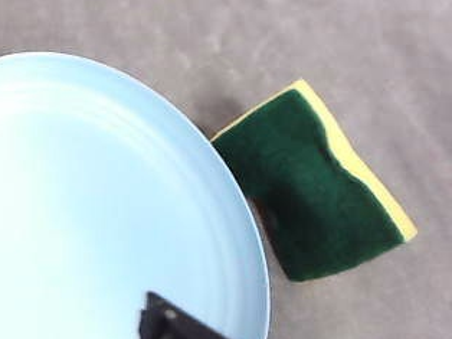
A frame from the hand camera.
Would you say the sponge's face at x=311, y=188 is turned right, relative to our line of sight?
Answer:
no
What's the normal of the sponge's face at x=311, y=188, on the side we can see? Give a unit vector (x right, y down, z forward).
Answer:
x=-0.48, y=0.25, z=-0.84
